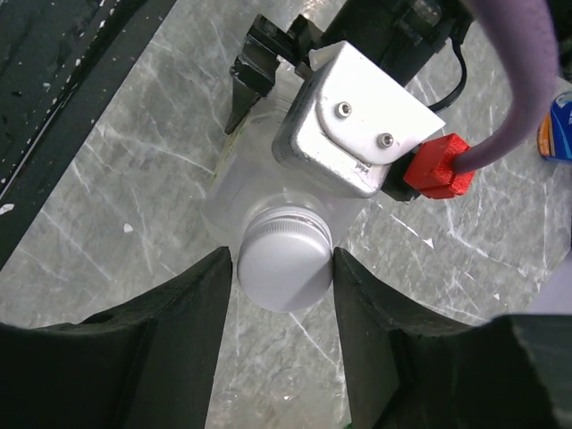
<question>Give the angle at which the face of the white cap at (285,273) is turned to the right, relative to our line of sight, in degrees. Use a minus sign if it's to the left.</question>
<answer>0</answer>
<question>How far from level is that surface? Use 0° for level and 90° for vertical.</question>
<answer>19°</answer>
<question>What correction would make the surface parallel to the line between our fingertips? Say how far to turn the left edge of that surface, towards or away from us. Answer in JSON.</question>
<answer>{"turn": "away", "degrees": 2}</answer>
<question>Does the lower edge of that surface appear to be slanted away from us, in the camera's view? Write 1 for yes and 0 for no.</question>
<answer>1</answer>
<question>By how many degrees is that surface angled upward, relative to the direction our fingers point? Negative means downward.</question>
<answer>29</answer>
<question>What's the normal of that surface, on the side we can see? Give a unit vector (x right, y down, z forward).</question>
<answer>x=0.01, y=0.37, z=-0.93</answer>
